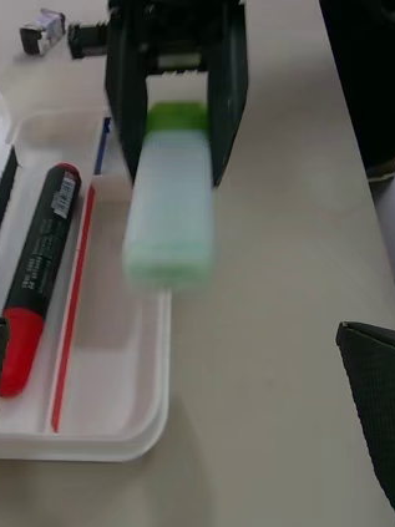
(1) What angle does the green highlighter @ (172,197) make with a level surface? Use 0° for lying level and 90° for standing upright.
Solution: 2°.
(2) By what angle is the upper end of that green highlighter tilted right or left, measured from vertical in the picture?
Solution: Right by 4°.
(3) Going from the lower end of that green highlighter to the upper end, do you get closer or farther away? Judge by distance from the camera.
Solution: Farther away.
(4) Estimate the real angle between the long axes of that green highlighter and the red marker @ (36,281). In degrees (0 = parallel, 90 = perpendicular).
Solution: 2°.
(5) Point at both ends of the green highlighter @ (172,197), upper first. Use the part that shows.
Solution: (179,100) and (166,288)
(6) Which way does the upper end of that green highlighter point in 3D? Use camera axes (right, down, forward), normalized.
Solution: (0.02, -0.77, 0.64)
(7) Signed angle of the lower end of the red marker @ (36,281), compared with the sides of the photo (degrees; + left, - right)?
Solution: 13
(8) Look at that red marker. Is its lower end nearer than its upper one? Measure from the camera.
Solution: Yep.
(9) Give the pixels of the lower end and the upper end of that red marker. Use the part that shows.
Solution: (10,399) and (63,162)
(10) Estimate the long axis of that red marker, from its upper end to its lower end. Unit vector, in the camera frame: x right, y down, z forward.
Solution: (0.01, 0.78, -0.63)
